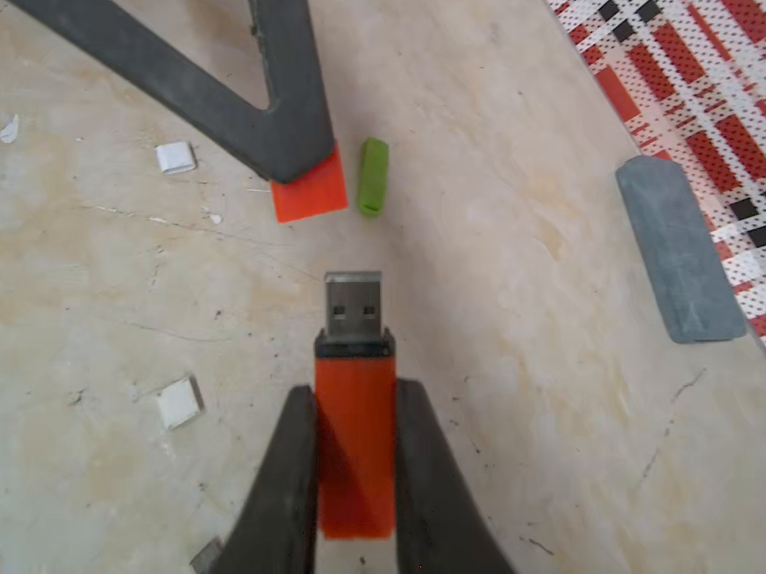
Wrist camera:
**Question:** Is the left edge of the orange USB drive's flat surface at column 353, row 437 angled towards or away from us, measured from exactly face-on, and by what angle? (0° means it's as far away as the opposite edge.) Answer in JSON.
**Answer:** {"direction": "towards", "degrees": 5}

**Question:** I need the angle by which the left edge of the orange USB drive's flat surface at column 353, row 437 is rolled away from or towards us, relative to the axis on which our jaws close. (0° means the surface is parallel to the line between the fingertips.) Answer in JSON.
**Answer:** {"direction": "towards", "degrees": 4}

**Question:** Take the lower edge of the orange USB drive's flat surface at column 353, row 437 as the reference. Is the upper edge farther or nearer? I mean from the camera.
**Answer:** nearer

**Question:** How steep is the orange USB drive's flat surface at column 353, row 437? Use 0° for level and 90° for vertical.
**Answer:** 32 degrees

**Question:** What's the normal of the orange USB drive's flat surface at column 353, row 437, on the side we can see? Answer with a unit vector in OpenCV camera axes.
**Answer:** [0.14, 0.20, -0.97]

